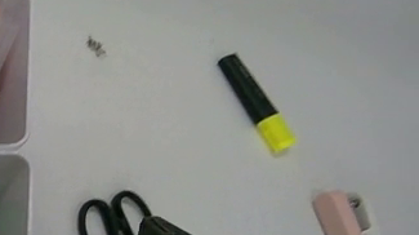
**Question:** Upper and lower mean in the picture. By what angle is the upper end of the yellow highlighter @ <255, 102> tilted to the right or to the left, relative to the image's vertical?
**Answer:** 33° left

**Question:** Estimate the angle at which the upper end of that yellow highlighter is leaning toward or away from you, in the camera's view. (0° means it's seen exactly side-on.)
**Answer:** 7° away

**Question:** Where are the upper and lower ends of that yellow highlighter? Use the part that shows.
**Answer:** <225, 56> and <286, 149>

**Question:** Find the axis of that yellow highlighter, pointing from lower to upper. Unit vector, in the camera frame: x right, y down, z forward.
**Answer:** (-0.51, -0.85, 0.14)

